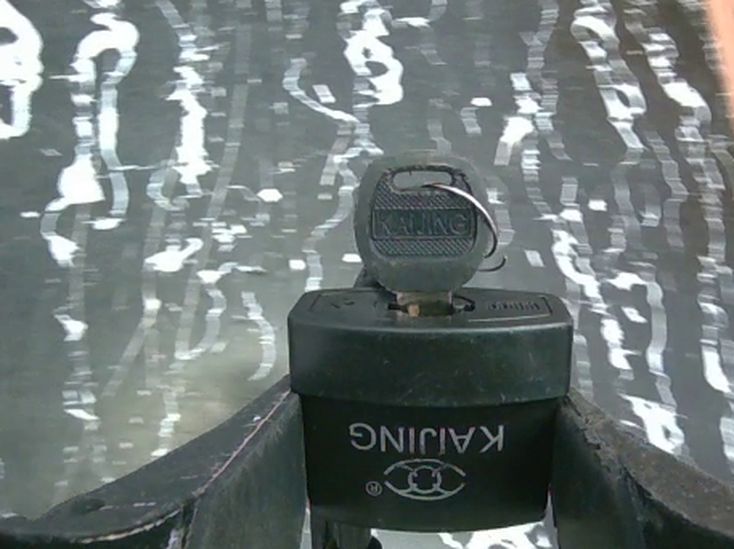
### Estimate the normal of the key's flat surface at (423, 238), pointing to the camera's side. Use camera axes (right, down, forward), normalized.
x=-0.06, y=0.25, z=-0.97

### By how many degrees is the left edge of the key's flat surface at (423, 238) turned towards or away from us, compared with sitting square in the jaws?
towards us by 3°

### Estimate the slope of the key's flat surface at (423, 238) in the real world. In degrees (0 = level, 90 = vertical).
37°

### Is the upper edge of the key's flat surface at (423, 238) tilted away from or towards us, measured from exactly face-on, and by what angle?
towards us by 11°

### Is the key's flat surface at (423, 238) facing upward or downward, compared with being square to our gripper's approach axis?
upward

